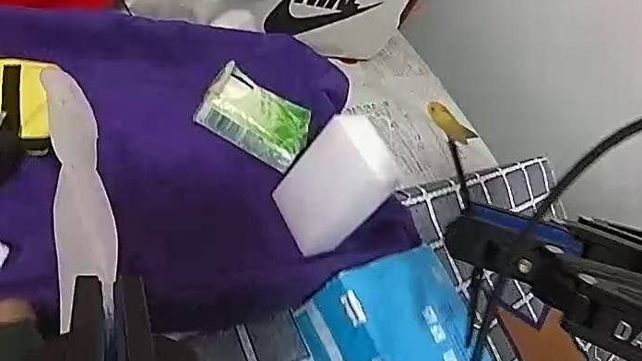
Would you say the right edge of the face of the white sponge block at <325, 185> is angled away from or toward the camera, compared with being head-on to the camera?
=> toward the camera
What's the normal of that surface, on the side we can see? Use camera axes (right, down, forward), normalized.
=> (-0.65, 0.14, -0.75)
